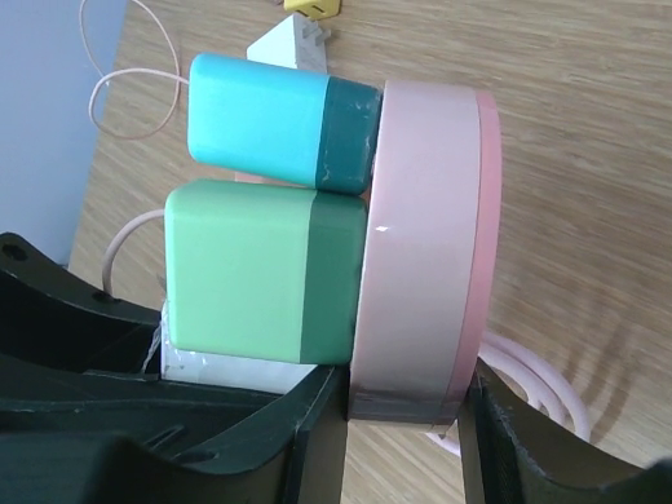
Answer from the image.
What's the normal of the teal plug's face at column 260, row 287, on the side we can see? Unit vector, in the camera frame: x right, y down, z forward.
x=-0.16, y=0.20, z=-0.97
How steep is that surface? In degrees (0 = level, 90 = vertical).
40 degrees.
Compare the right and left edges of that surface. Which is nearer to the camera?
The right edge.
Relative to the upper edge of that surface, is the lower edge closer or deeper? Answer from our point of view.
Deeper.
